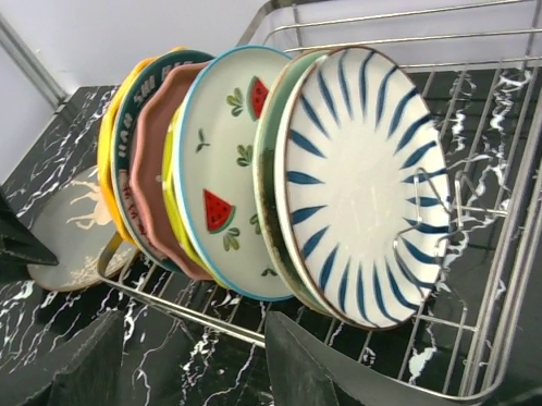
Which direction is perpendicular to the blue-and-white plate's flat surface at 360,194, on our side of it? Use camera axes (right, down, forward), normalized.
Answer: [0.69, -0.13, -0.72]
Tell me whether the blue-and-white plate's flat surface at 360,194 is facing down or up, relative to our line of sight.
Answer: up
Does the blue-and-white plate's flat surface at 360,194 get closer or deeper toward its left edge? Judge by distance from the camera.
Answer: closer
